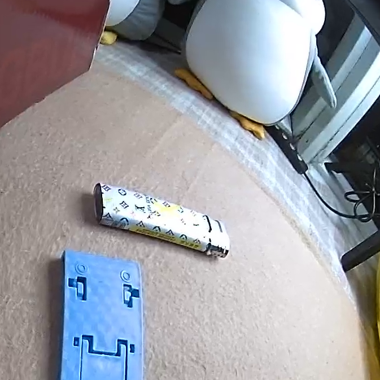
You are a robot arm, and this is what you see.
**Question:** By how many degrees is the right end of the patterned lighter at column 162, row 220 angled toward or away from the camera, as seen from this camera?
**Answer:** 30° away.

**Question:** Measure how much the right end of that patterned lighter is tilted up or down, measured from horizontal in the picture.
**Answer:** 18° down.

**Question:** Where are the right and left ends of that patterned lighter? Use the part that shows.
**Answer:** column 230, row 245 and column 91, row 201

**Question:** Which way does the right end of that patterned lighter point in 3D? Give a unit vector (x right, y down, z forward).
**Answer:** x=0.81, y=0.26, z=0.52

